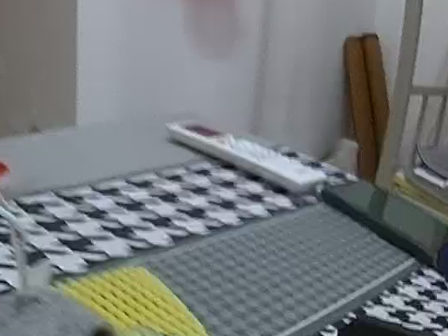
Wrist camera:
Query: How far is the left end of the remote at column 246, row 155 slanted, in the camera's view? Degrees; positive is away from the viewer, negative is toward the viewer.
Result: 34
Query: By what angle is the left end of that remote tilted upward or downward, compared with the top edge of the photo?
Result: 21 degrees upward
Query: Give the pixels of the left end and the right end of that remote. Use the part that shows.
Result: column 167, row 126 and column 324, row 186
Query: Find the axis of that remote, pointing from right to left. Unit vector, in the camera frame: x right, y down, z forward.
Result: x=-0.76, y=-0.30, z=0.58
